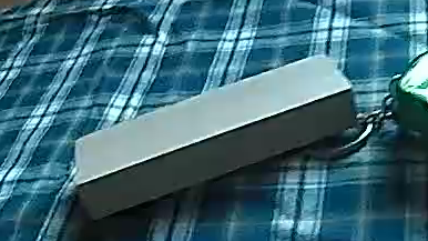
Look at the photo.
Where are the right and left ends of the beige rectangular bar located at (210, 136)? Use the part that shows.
(350, 82) and (73, 191)
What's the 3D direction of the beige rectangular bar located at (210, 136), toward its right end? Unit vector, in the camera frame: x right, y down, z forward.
(0.93, -0.36, 0.09)
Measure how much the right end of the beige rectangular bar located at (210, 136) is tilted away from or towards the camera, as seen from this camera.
5 degrees away from the camera
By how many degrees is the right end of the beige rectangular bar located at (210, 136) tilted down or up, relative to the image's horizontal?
22 degrees up
